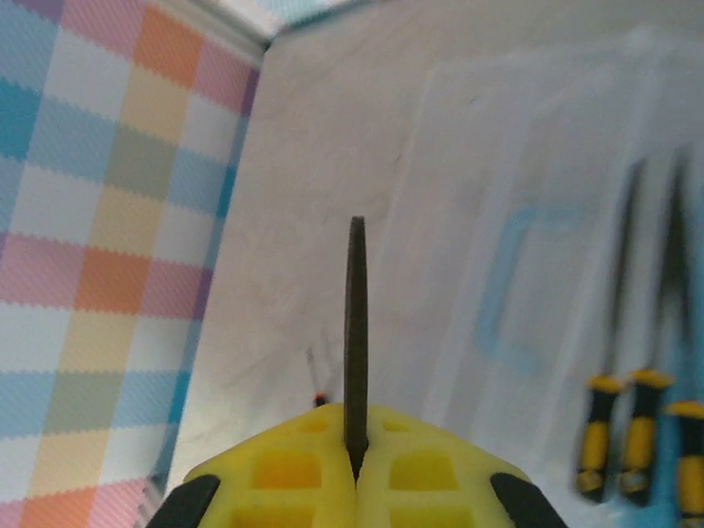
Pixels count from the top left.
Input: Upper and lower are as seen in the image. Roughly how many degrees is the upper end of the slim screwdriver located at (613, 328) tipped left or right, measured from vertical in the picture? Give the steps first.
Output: Ends: upper (635, 162); lower (589, 499)
Result: 8° right
